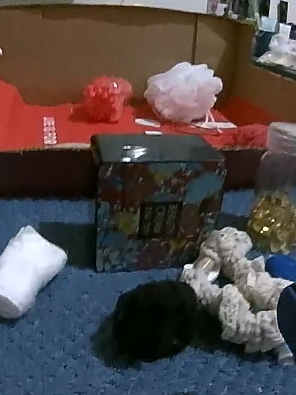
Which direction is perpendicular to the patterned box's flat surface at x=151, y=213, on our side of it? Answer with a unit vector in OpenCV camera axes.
(0.23, 0.48, -0.85)
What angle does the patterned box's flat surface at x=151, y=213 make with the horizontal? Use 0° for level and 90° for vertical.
90°
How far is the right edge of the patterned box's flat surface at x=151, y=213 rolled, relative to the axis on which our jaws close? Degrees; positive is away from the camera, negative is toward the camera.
9
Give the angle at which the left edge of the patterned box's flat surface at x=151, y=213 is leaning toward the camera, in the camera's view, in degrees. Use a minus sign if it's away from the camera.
16
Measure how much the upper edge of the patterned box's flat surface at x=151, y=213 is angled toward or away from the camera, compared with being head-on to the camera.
32° toward
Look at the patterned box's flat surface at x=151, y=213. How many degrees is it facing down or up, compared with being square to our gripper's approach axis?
11° down
